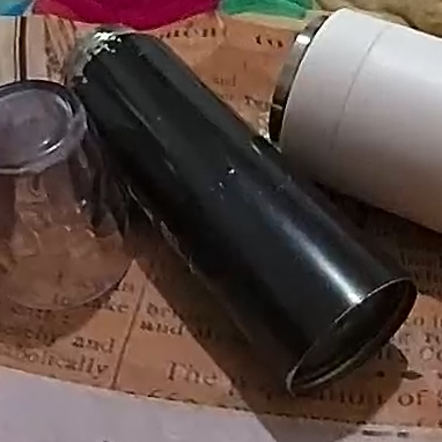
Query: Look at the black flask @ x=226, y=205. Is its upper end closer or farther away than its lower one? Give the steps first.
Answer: Ends: upper x=85, y=46; lower x=369, y=360
Axis, lower to upper (right, down, forward): [-0.56, -0.64, 0.54]
Result: Farther away
